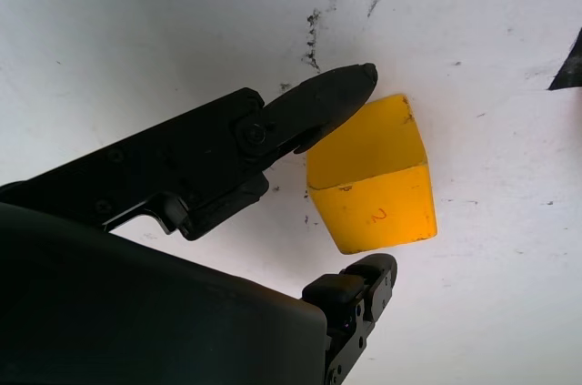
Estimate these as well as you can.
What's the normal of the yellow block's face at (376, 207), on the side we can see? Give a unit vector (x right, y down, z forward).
(-0.04, 0.69, -0.73)
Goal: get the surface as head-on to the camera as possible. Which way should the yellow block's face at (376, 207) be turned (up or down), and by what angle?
Turn it up by 46 degrees
